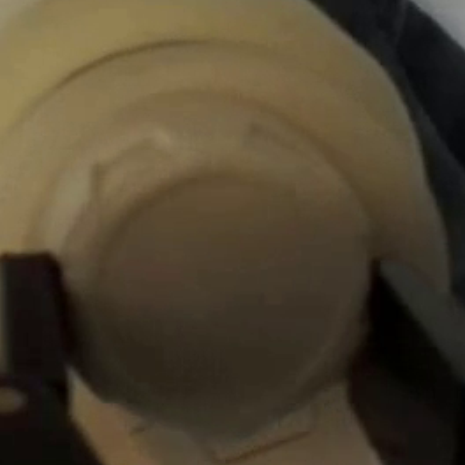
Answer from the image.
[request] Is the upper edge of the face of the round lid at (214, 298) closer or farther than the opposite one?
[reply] closer
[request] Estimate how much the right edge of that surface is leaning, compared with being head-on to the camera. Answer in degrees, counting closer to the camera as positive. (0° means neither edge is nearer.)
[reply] -9
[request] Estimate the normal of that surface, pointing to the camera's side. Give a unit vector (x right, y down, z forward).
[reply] x=0.17, y=0.24, z=-0.96
